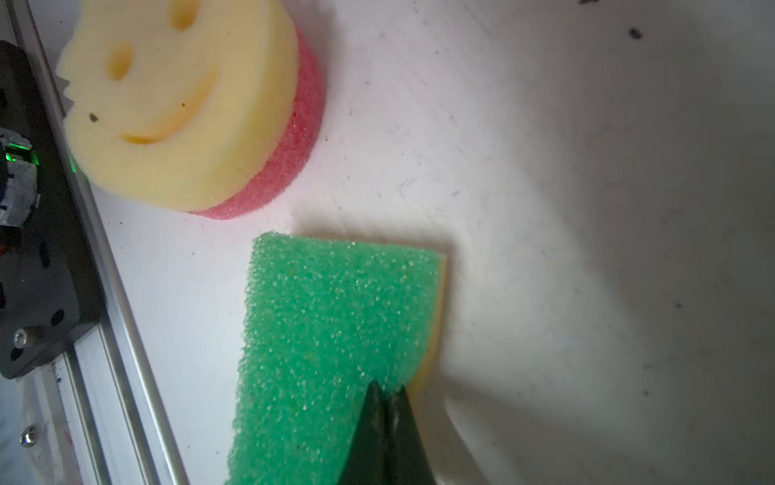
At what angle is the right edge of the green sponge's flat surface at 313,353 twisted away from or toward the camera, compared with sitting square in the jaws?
12 deg toward.

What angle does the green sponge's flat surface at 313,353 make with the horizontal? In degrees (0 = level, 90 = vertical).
4 deg.

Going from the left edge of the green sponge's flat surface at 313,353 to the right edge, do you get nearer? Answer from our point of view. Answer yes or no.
Yes.

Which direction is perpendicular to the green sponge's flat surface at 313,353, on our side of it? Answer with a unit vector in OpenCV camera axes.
(-0.19, -0.12, -0.97)

